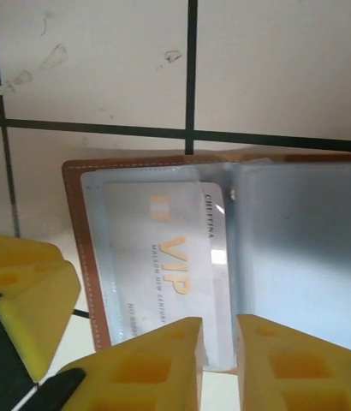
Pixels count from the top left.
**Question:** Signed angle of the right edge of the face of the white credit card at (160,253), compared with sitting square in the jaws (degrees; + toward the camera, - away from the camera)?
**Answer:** 17

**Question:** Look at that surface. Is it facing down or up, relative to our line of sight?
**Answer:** down

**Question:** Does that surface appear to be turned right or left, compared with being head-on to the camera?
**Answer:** left

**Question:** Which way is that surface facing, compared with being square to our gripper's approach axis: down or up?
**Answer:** up

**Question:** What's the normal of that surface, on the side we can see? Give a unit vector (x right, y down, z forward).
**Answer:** [-0.40, 0.27, -0.88]

